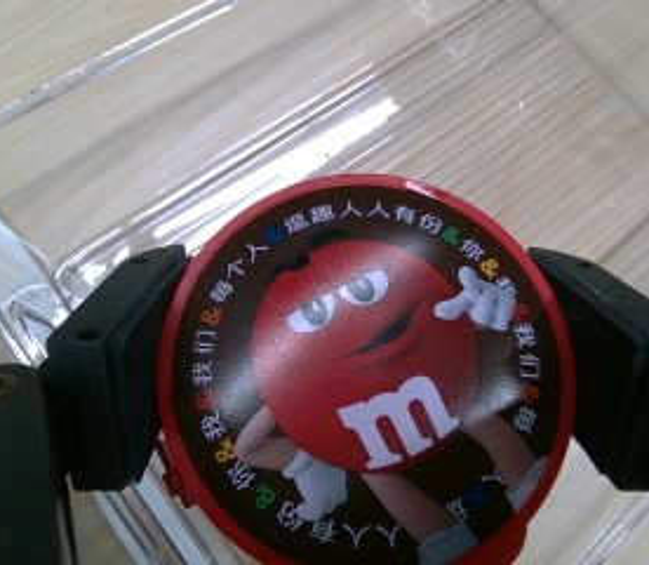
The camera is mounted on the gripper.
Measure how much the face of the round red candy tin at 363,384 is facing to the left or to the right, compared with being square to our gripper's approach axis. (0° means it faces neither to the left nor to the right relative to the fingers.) 1 deg left.
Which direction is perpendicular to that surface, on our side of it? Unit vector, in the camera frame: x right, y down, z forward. (0.00, -0.23, -0.97)
